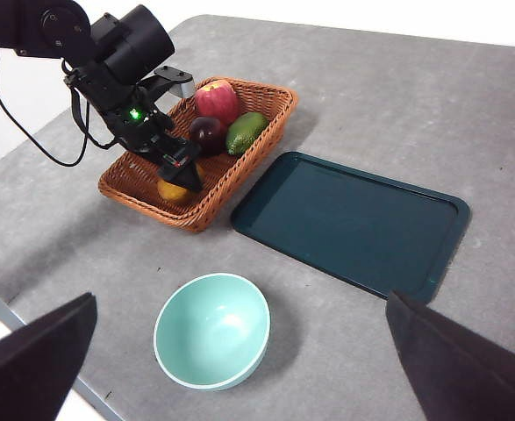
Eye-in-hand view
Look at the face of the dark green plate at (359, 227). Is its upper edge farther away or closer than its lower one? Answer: farther away
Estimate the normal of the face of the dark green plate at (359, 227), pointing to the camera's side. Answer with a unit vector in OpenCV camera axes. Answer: [-0.19, -0.63, -0.75]
